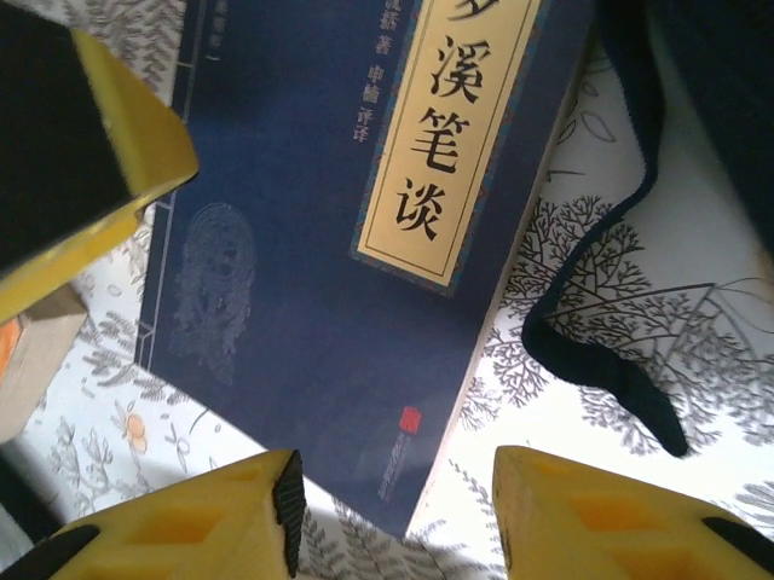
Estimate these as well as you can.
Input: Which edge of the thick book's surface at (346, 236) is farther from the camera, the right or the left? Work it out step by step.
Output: Normal (right, down, forward): x=-0.44, y=0.13, z=-0.89
Result: left
